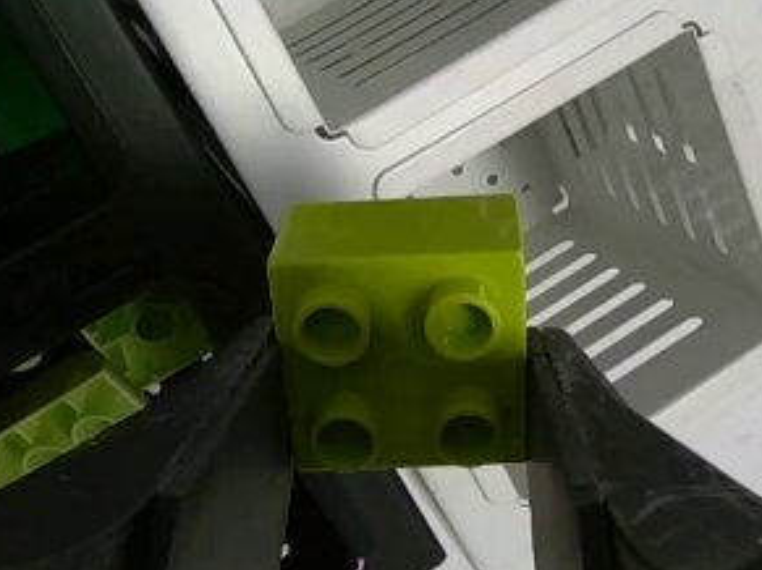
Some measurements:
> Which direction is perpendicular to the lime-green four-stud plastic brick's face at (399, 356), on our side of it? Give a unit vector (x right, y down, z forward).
[-0.06, 0.42, -0.91]
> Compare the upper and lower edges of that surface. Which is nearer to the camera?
Upper.
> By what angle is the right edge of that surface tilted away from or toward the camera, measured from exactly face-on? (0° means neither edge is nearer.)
Toward by 3 degrees.
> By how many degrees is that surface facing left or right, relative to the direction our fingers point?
Right by 1 degree.
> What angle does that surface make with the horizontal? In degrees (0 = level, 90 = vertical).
22 degrees.
